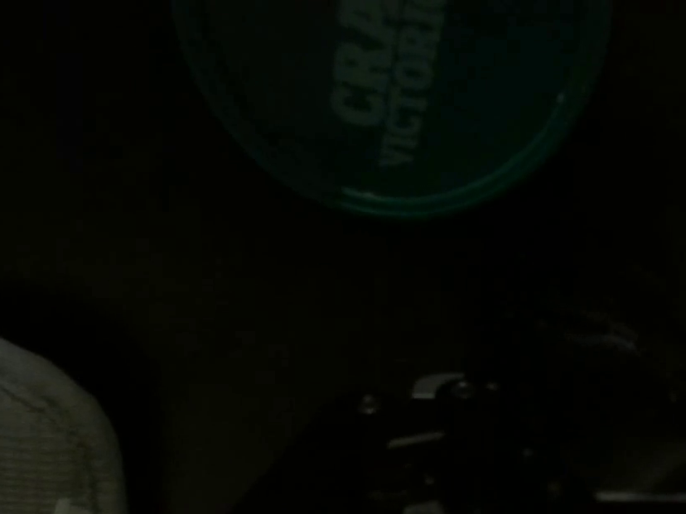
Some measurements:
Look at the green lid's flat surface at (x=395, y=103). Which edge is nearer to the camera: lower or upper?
the upper edge
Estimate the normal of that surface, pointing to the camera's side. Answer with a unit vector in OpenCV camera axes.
[-0.12, 0.45, -0.89]
